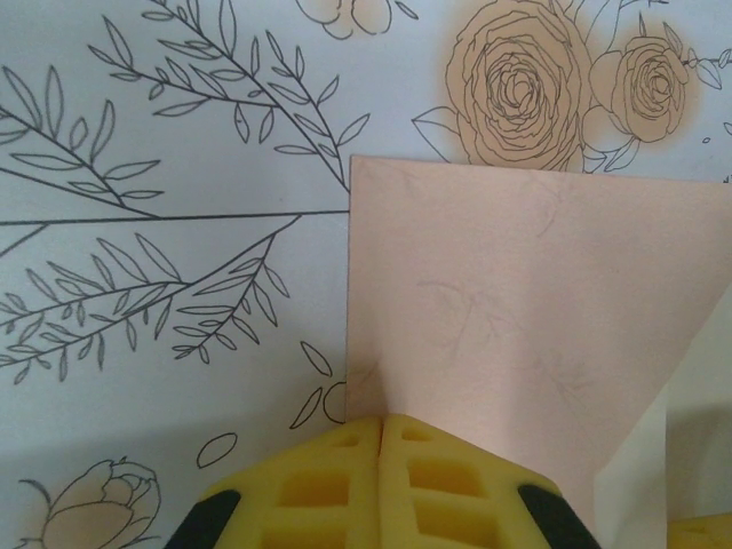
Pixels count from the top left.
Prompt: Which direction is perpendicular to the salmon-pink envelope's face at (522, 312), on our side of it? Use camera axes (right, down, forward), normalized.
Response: [0.34, 0.10, -0.94]

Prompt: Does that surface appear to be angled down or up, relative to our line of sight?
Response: down

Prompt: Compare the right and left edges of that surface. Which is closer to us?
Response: the left edge

